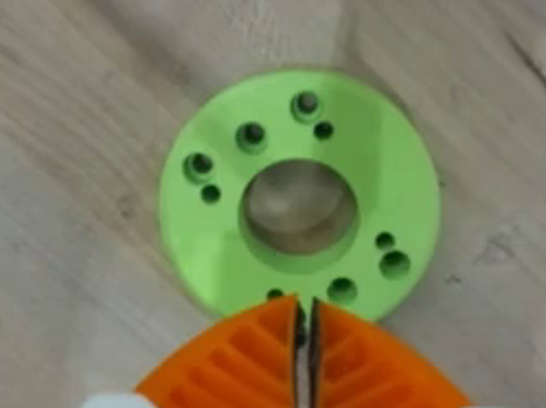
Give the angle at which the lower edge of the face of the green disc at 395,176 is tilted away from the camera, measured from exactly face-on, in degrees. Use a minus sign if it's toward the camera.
15
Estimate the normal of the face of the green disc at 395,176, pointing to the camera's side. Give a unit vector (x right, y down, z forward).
(-0.06, 0.29, -0.95)
